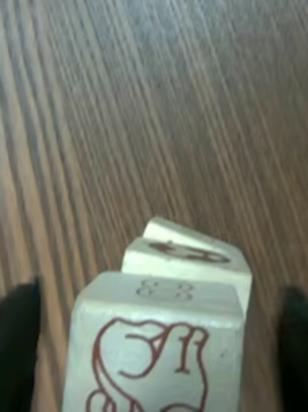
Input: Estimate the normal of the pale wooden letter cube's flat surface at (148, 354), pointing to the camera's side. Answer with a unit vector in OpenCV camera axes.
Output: (-0.03, 0.02, -1.00)
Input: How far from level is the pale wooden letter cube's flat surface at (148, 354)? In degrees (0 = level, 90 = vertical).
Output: 3 deg
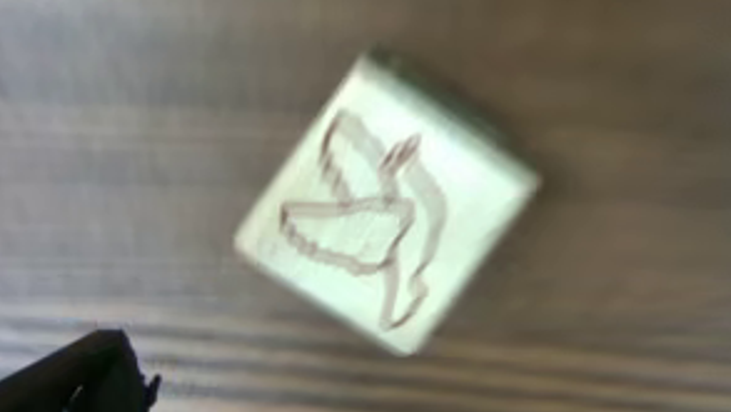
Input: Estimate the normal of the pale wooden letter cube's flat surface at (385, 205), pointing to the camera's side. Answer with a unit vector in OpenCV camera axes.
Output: (-0.18, 0.29, -0.94)
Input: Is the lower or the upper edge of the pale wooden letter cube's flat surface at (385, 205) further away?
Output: lower
